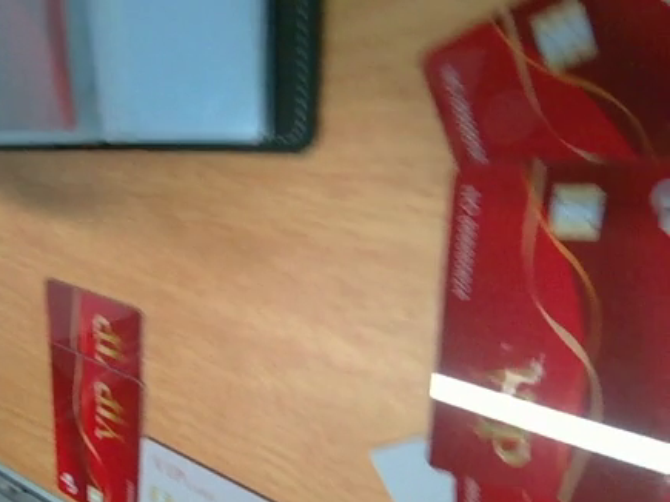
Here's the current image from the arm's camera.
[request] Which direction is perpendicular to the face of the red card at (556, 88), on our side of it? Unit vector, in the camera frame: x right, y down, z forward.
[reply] x=-0.40, y=0.20, z=-0.89
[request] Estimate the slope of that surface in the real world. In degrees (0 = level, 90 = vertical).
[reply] 0 deg
